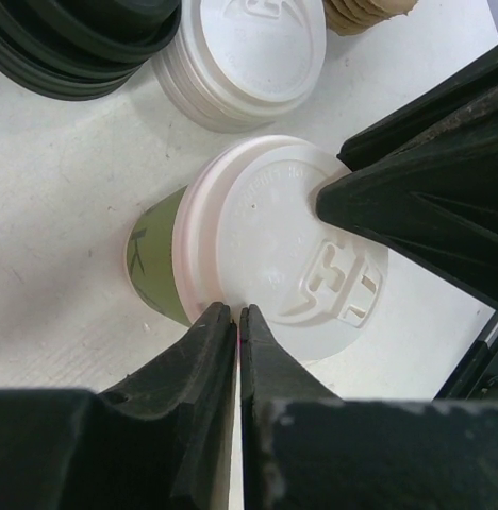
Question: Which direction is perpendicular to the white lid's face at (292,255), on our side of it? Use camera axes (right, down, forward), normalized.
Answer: x=0.46, y=-0.04, z=-0.89

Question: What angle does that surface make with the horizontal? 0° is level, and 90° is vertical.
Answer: 6°

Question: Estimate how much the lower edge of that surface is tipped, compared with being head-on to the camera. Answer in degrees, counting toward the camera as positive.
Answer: 3

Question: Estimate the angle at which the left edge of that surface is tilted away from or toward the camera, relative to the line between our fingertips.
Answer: toward by 29°

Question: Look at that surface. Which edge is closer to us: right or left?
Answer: left

